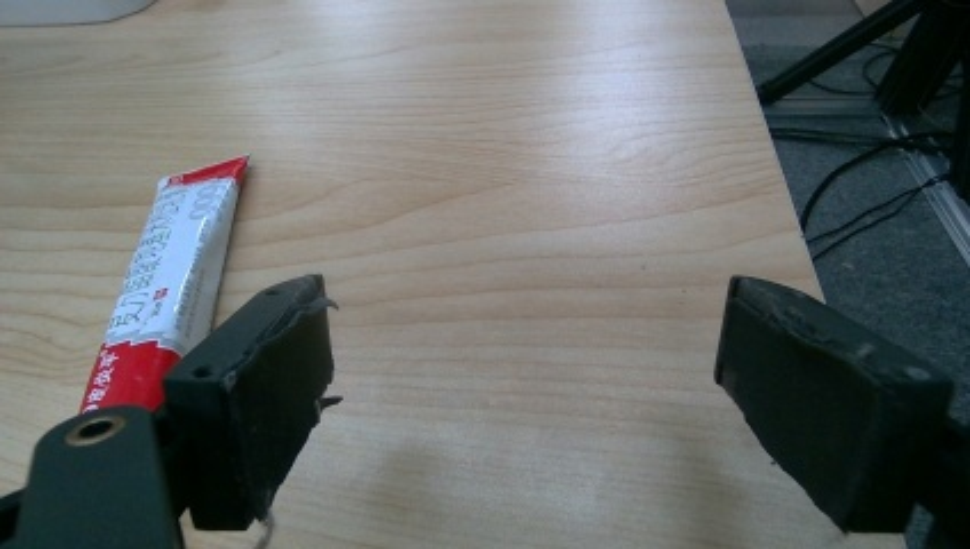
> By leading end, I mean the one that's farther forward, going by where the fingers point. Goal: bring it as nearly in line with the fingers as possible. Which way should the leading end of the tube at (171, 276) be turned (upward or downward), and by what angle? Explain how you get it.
Ends: upper (217, 146); lower (122, 416)
Axis, lower to upper (right, down, forward): (-0.20, -0.69, 0.70)
Fingers: (-0.01, -0.31, 0.95)
Result: turn it 27° down
